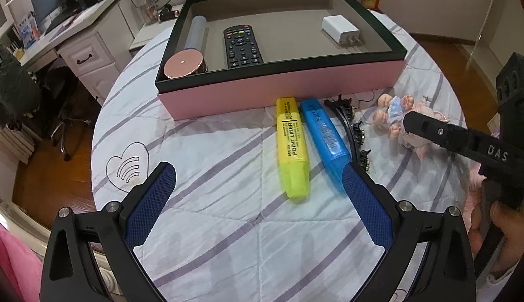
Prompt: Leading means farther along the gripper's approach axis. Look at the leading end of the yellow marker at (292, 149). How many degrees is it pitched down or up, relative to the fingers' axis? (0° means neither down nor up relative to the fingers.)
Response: 37° up

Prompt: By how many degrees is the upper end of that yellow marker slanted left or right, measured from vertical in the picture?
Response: 6° left

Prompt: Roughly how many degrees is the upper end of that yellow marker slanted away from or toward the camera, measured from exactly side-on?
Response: 27° away from the camera

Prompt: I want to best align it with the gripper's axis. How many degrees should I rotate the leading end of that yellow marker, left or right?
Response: 0°

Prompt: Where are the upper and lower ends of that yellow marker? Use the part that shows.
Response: (286, 97) and (296, 202)

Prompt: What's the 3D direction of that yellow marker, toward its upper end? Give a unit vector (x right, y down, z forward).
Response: [-0.02, -0.91, 0.42]

